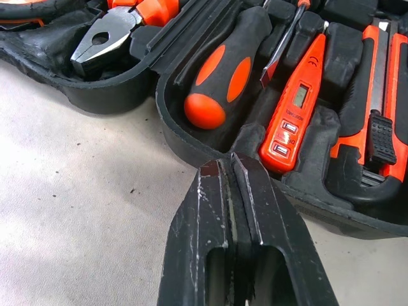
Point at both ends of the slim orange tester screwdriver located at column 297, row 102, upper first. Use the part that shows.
column 327, row 22 and column 271, row 170
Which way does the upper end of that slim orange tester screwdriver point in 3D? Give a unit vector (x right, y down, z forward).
[0.43, -0.77, 0.46]
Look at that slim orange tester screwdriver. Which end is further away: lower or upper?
Upper
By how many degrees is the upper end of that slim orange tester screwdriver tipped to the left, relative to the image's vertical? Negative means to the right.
-21
